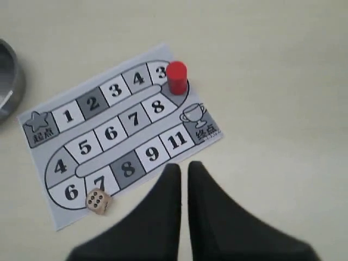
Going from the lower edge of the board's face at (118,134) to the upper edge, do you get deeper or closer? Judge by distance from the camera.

Deeper

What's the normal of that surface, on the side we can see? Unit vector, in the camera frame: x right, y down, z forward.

[-0.05, -0.30, -0.95]

